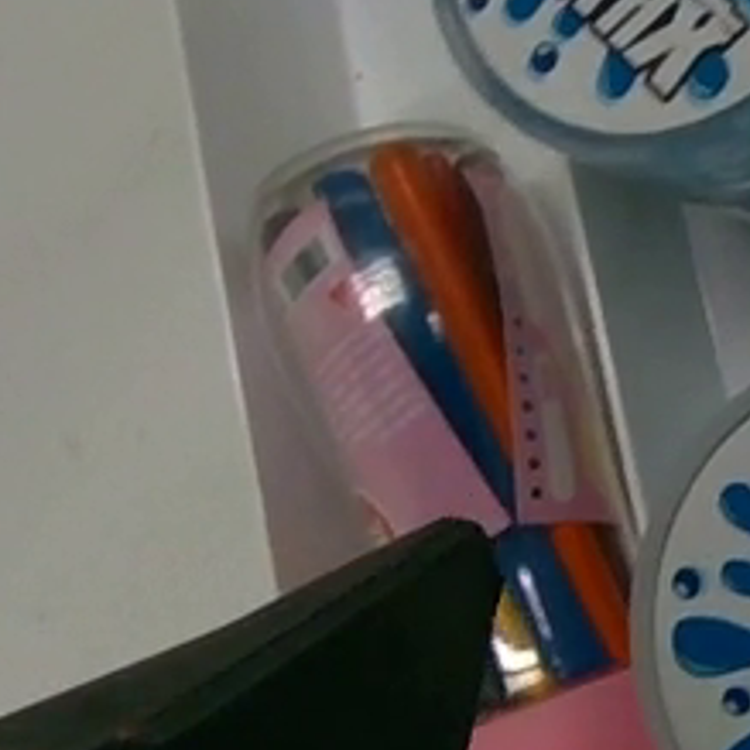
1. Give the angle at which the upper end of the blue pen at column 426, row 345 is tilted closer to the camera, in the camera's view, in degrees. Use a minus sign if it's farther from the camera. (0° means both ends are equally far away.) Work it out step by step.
Ends: upper column 333, row 170; lower column 516, row 513
Axis, lower to upper (right, down, forward): [-0.42, -0.85, 0.31]
Result: -19
